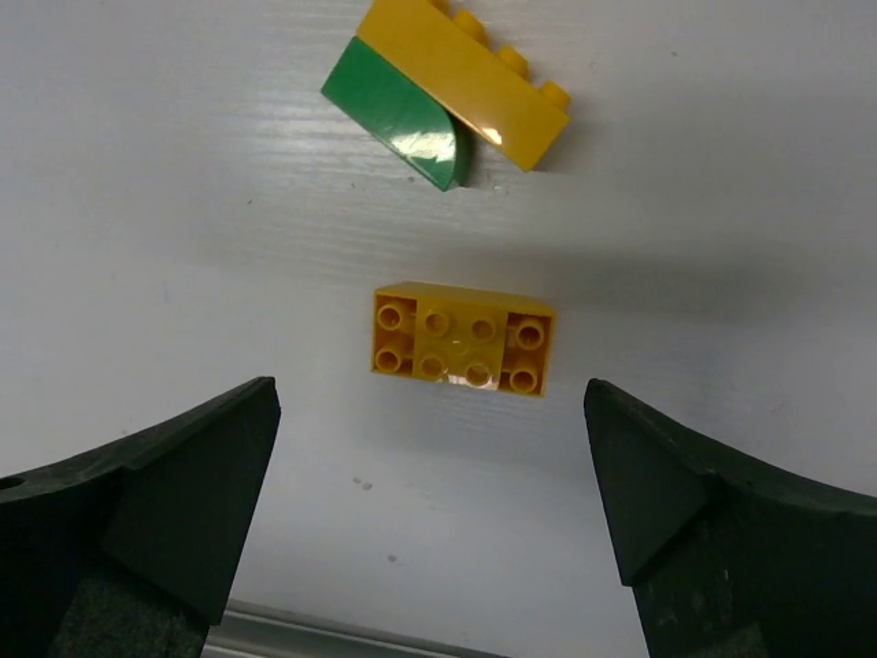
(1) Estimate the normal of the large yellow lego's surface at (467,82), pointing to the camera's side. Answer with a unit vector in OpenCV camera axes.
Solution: x=-0.18, y=0.29, z=-0.94
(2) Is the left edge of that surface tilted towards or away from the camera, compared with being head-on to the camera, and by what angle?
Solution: 7° away.
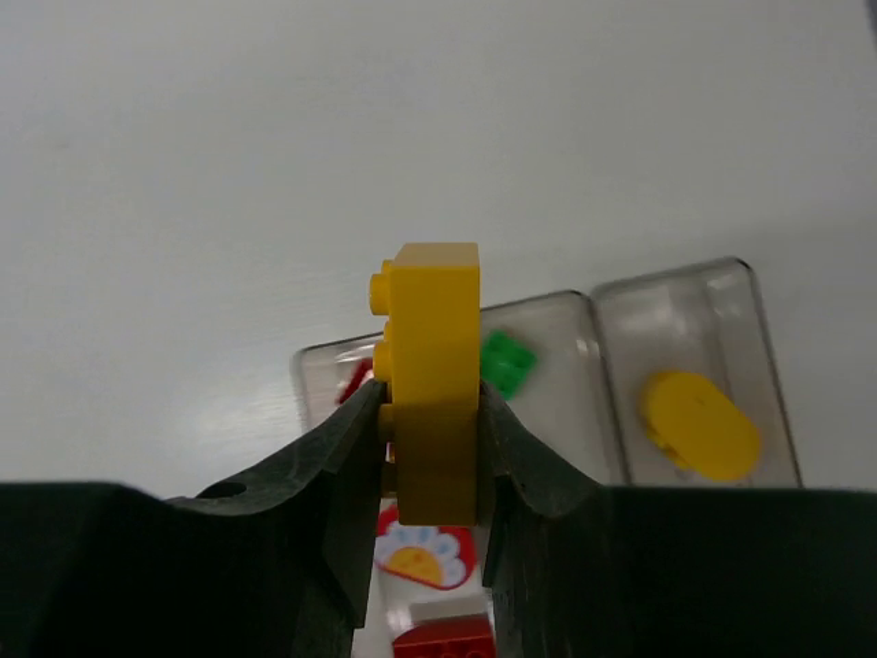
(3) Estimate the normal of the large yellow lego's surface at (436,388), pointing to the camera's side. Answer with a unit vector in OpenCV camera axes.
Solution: x=-0.04, y=0.28, z=-0.96
